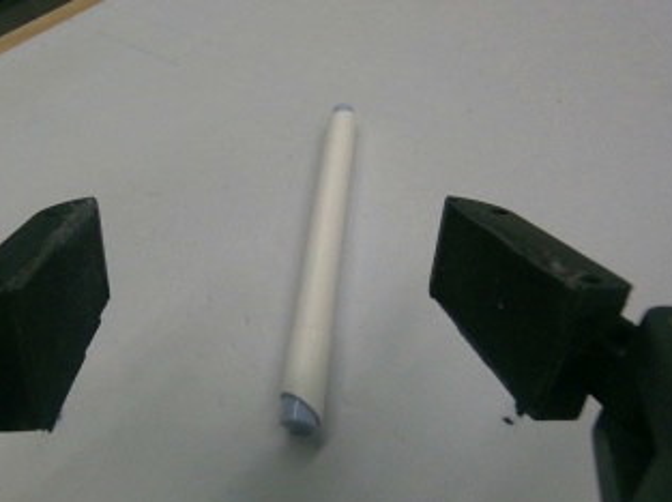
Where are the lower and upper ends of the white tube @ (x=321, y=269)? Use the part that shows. (x=297, y=433) and (x=344, y=105)
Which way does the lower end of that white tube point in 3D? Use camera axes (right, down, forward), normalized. [-0.09, 0.76, -0.64]
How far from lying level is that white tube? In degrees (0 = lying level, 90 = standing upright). 0 degrees
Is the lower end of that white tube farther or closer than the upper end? closer
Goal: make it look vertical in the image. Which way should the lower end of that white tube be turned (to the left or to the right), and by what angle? turn it to the right by 8 degrees
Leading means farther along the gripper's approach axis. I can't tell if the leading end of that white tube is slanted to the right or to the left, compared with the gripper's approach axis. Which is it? to the right
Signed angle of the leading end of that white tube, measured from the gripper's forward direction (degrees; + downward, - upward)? -35
